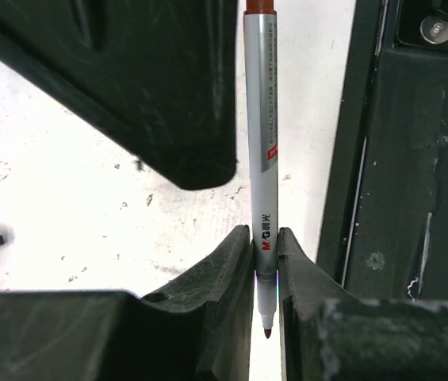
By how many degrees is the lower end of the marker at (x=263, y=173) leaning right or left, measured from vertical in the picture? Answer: Right by 1°.
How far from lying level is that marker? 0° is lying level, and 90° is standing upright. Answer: 29°.
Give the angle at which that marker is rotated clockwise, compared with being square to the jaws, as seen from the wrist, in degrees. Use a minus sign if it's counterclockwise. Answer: -1
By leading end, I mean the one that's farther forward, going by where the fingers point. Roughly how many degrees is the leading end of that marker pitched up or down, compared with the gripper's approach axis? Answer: Up by 60°.
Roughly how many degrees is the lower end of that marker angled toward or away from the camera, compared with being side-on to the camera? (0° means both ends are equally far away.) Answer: Away from the camera by 21°.
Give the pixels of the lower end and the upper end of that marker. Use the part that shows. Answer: (x=266, y=337) and (x=259, y=0)
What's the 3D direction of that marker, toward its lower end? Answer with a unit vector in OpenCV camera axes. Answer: [0.06, 0.94, 0.33]
